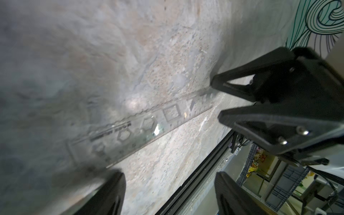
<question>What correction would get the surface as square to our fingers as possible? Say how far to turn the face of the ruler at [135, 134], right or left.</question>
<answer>turn it 42° left</answer>
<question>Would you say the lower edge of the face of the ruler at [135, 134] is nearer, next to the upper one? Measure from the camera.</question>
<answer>no</answer>
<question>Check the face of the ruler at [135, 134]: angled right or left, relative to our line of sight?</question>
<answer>right</answer>
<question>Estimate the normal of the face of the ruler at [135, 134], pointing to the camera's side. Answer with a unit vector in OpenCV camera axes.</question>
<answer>x=0.69, y=0.32, z=-0.65</answer>
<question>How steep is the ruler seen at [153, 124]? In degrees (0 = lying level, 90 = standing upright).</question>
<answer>0°</answer>
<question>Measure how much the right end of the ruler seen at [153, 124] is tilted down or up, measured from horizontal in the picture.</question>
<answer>27° up</answer>
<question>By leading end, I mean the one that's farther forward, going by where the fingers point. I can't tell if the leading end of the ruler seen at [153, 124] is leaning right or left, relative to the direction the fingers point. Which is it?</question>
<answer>right</answer>
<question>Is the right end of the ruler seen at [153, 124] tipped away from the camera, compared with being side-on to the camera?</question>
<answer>yes</answer>
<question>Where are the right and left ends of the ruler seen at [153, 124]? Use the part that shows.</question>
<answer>[218, 92] and [73, 165]</answer>
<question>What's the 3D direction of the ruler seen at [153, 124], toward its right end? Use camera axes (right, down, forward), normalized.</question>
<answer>x=0.73, y=-0.31, z=0.61</answer>
